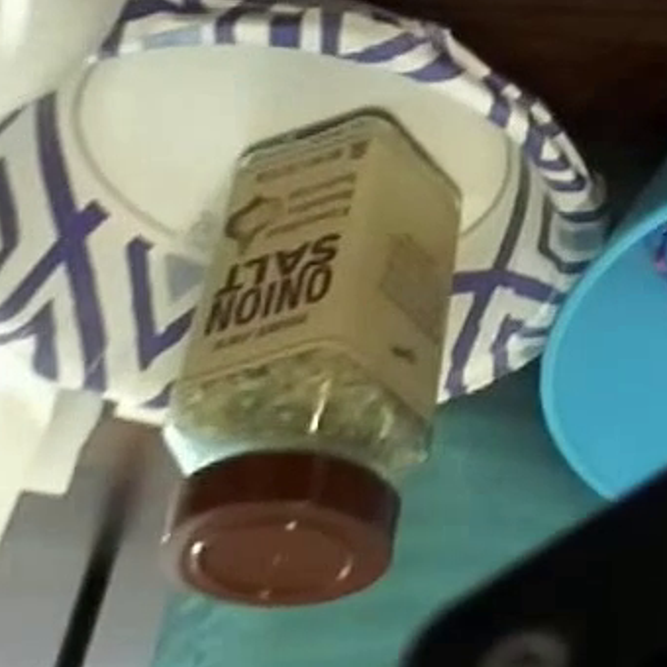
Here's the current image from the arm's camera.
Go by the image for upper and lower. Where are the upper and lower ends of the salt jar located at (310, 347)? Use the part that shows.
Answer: (349, 108) and (269, 605)
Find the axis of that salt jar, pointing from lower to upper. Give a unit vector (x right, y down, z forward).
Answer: (0.09, -0.89, 0.45)
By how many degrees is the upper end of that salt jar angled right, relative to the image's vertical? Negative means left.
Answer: 9
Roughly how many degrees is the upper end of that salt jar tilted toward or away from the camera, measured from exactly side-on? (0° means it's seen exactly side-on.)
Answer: Away from the camera by 27 degrees.
